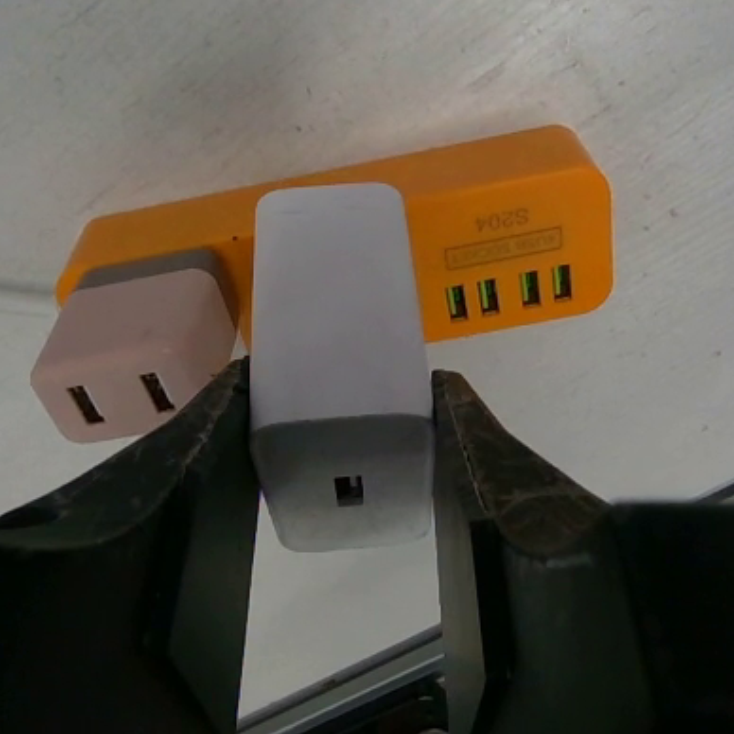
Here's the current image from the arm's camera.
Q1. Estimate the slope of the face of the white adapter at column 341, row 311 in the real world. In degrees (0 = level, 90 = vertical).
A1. 72 degrees

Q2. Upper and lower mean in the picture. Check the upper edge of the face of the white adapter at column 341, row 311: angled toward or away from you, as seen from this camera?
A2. away

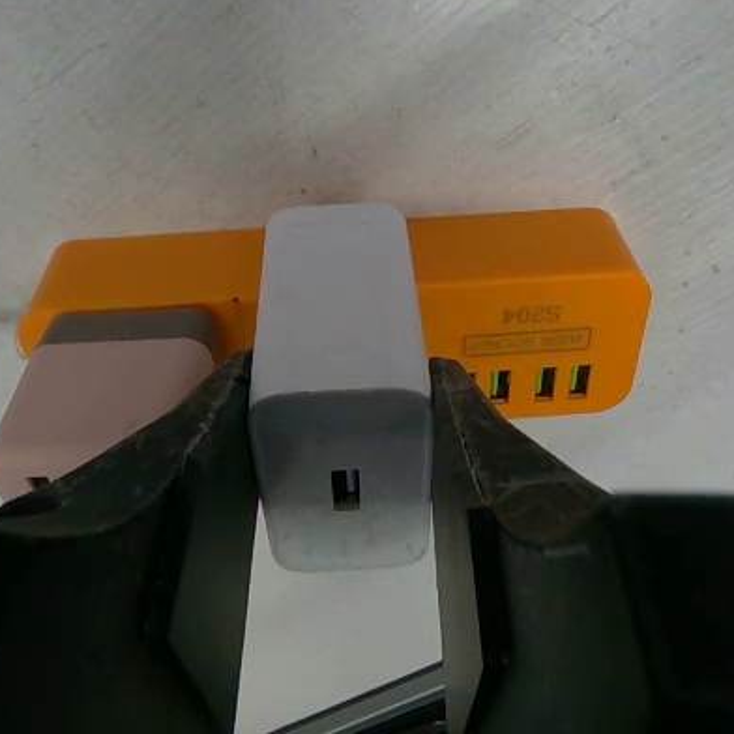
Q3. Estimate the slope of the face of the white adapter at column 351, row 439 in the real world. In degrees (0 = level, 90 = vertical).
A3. 5 degrees

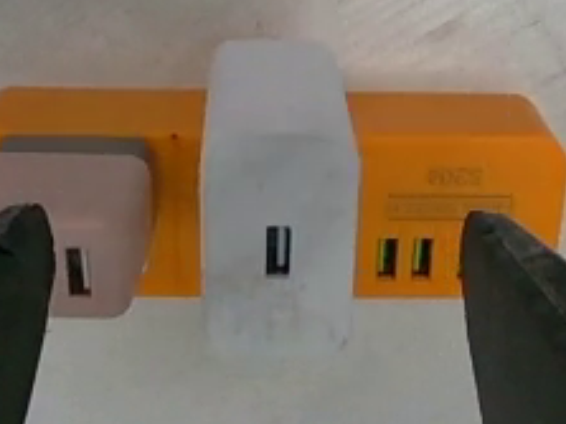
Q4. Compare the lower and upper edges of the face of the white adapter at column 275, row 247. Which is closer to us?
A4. upper

